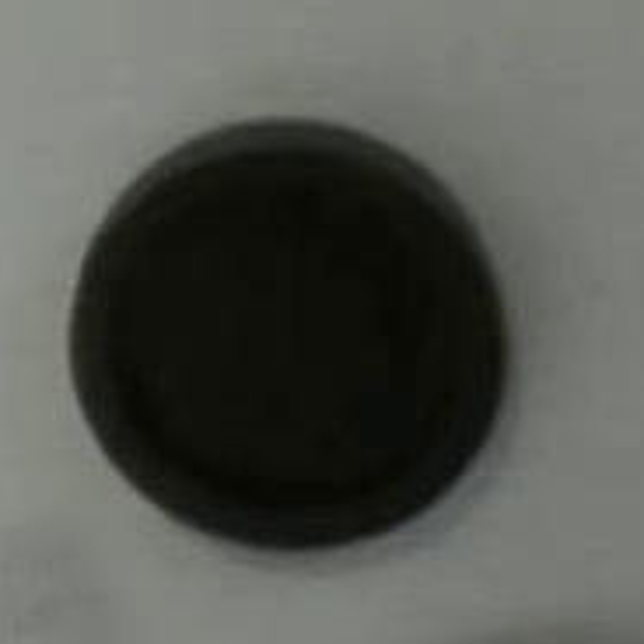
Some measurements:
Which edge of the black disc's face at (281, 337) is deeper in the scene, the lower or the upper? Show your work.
Normal (right, down, forward): x=-0.08, y=0.34, z=-0.94
Result: Lower.
